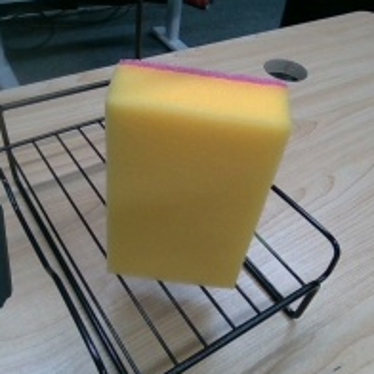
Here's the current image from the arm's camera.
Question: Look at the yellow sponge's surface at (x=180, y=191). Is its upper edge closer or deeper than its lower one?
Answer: closer

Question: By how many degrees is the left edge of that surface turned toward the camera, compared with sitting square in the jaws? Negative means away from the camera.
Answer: -6

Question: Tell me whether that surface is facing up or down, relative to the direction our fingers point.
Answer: down

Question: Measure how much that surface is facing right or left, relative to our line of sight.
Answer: 5 degrees left

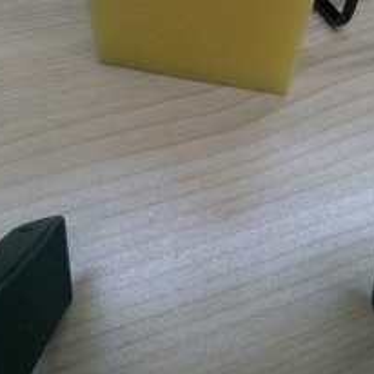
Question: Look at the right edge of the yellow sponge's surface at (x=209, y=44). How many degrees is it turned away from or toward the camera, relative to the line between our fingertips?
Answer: 13 degrees toward

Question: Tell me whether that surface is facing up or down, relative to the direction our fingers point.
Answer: down

